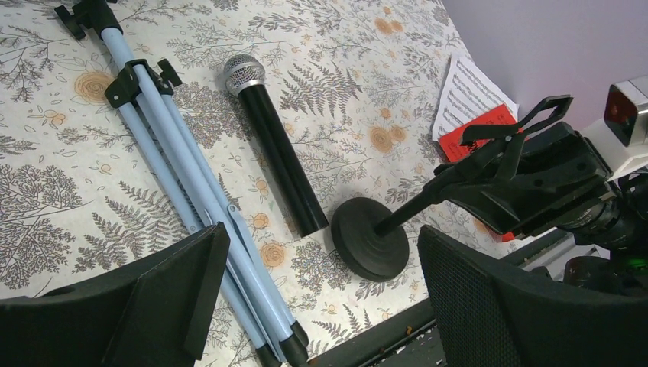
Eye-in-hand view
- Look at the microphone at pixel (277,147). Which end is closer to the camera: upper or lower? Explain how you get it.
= Ends: upper (234,56); lower (316,231)
Axis, lower to upper (right, down, forward): x=-0.43, y=-0.90, z=0.10
Result: The lower end
